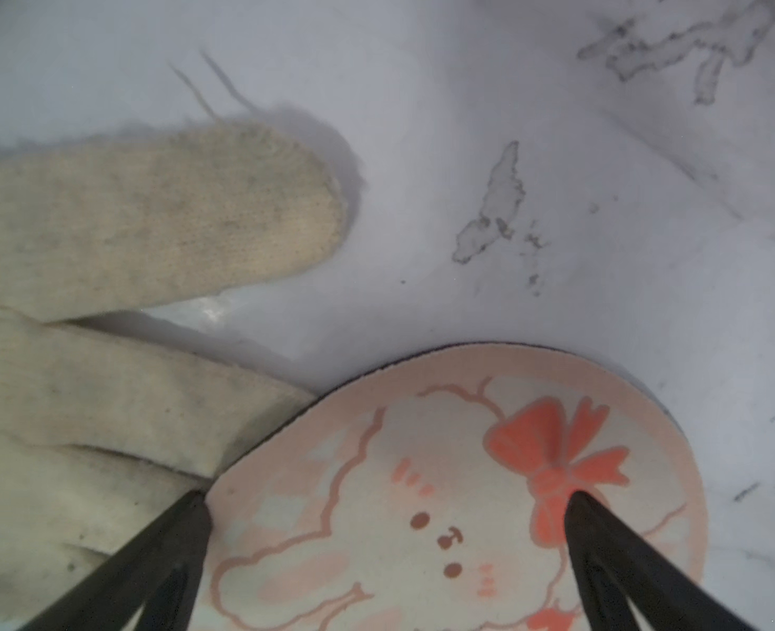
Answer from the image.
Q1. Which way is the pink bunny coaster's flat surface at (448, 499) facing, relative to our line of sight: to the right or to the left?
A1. Right

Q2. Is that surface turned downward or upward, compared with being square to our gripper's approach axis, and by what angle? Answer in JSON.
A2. {"direction": "up", "degrees": 10}

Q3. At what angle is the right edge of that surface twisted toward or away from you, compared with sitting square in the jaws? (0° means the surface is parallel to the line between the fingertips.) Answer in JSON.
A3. {"direction": "away", "degrees": 6}

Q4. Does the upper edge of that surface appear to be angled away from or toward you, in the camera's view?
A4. Toward

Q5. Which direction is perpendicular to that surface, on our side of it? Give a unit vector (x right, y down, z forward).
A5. x=0.10, y=0.30, z=-0.95

